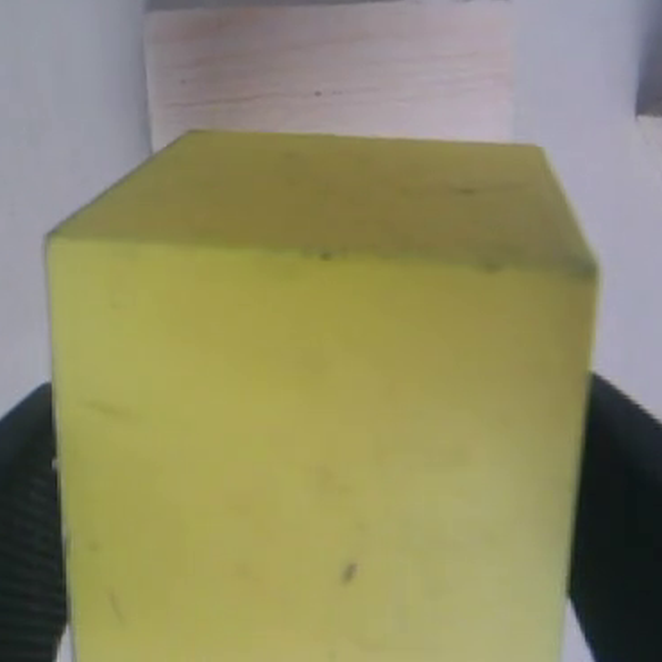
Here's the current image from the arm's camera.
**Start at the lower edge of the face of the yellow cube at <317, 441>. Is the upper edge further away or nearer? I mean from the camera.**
nearer

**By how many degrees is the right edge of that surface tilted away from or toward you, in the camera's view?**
toward by 7°

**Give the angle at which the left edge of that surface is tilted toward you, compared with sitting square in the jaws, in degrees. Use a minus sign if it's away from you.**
-7

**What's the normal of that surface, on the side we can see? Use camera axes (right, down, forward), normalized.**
(-0.09, 0.42, -0.90)

